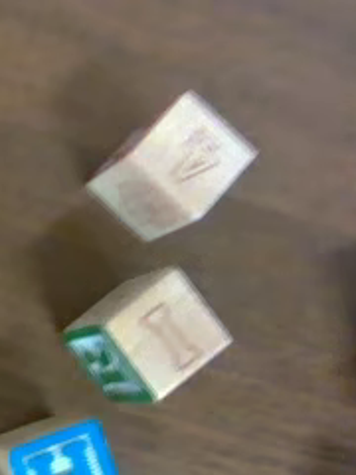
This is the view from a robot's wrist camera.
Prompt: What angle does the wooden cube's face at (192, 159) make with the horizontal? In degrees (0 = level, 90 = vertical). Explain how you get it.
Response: Normal (right, down, forward): x=0.52, y=-0.22, z=-0.83
Up: x=0.53, y=-0.24, z=-0.81
Result: 2°

